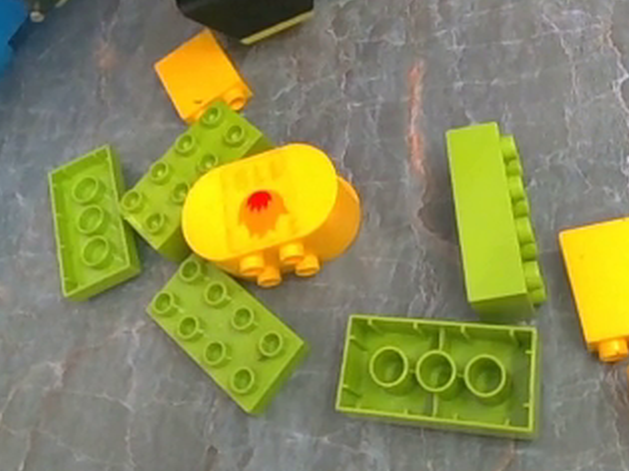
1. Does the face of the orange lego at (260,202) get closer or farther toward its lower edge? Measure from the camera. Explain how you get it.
Normal (right, down, forward): (-0.33, -0.30, -0.90)
Result: closer
